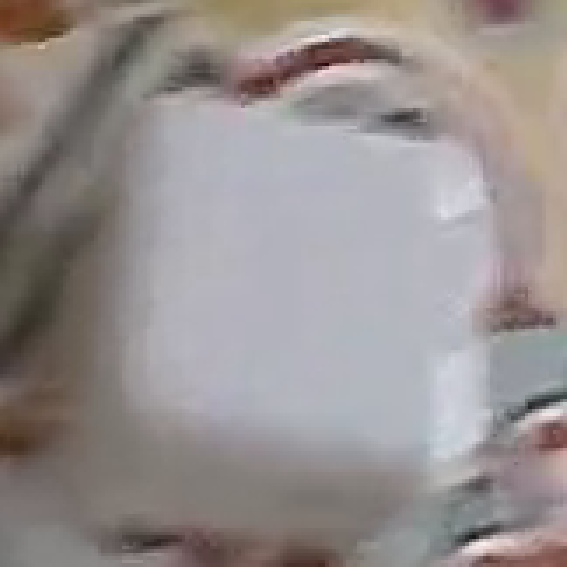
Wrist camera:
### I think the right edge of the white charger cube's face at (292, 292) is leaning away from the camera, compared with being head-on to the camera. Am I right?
yes

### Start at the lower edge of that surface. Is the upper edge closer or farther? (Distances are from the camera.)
farther

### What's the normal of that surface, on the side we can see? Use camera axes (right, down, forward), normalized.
x=0.33, y=-0.42, z=-0.84

